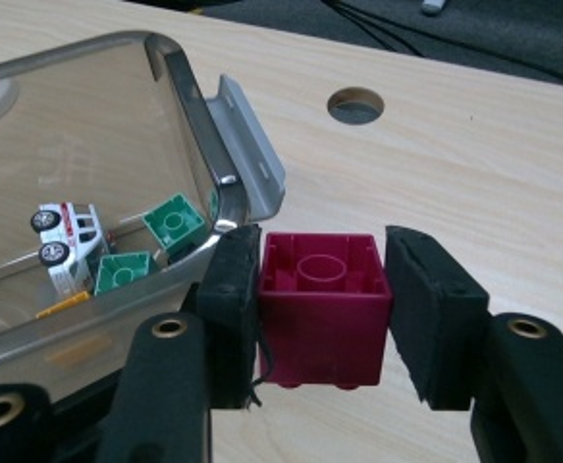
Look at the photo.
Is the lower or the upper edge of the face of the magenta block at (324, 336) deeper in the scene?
the lower edge
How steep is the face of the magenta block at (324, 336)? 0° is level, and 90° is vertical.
56°
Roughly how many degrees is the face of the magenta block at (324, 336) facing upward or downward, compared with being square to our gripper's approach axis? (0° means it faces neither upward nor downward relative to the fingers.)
downward by 4°
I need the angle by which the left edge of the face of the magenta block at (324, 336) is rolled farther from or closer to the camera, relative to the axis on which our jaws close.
farther from the camera by 1°
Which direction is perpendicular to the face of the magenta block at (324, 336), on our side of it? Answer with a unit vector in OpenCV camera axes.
(-0.02, 0.38, -0.92)
